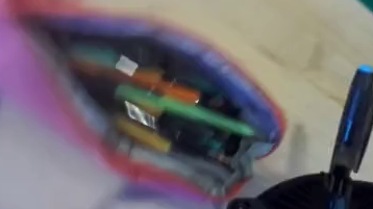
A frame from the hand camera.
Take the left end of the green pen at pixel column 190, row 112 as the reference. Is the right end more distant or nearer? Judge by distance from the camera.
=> more distant
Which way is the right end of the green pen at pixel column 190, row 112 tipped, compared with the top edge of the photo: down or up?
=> down
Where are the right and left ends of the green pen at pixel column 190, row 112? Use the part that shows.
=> column 255, row 132 and column 116, row 89
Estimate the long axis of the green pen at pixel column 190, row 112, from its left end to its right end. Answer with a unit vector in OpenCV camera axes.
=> [0.94, 0.31, 0.13]
